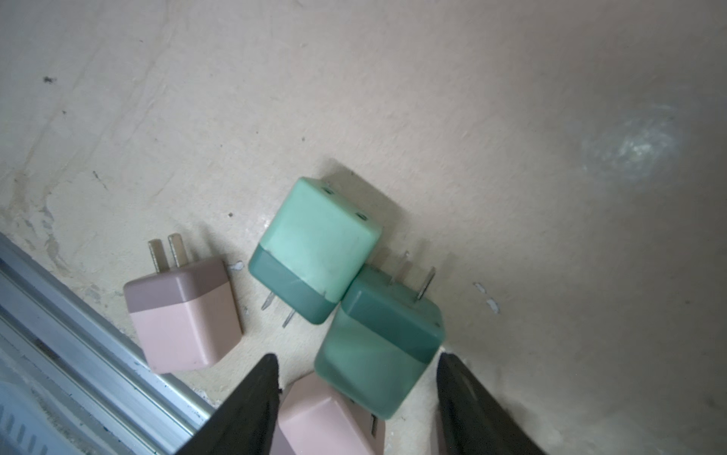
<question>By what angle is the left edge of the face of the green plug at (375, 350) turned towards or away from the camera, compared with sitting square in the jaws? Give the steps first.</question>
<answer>Normal (right, down, forward): [-0.18, 0.13, -0.98]
Line between the fingertips: [1.00, 0.01, 0.01]
Result: 11 deg away from the camera</answer>
